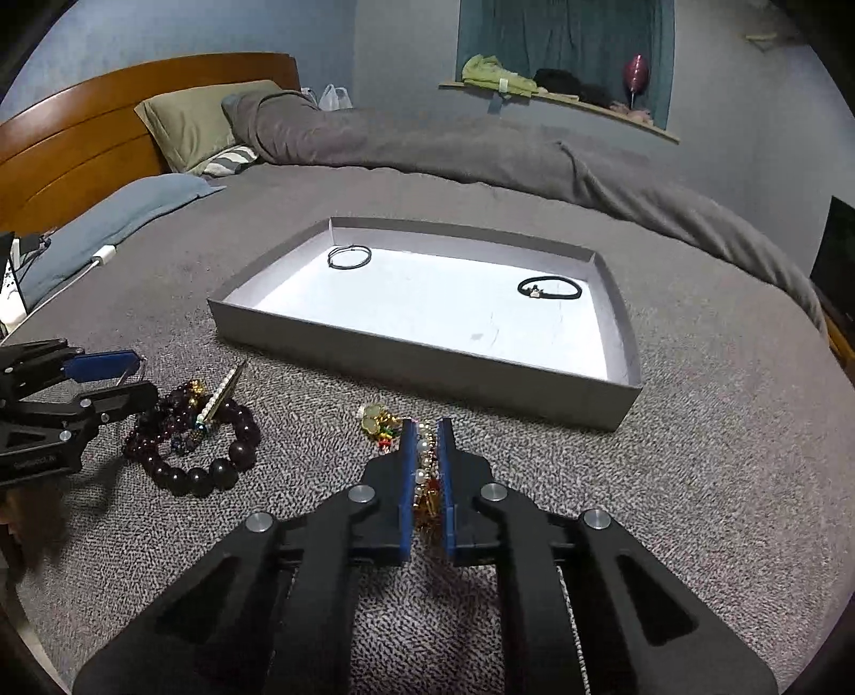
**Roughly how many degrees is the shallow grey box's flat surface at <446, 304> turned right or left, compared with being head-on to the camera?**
right by 3°

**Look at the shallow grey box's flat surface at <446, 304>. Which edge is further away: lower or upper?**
the upper edge

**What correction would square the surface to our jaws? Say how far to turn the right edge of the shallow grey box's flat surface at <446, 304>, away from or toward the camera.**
turn it away from the camera by 1°

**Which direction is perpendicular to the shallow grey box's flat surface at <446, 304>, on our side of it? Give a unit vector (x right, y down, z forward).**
[0.00, -0.75, -0.66]

